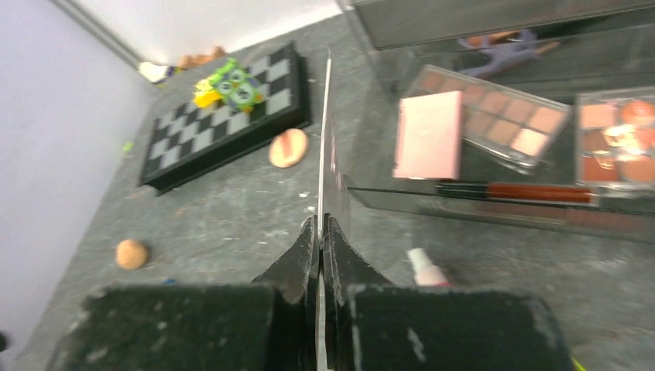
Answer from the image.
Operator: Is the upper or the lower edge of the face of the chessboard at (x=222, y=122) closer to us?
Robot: lower
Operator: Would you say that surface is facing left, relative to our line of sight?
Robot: yep
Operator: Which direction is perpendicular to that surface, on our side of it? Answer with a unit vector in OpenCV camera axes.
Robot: (-0.47, -0.45, -0.76)
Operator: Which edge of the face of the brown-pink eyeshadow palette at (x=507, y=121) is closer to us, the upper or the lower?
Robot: lower
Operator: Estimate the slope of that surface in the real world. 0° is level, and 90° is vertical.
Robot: 7°
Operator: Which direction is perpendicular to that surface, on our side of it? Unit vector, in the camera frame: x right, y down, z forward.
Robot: (-0.49, -0.36, -0.79)
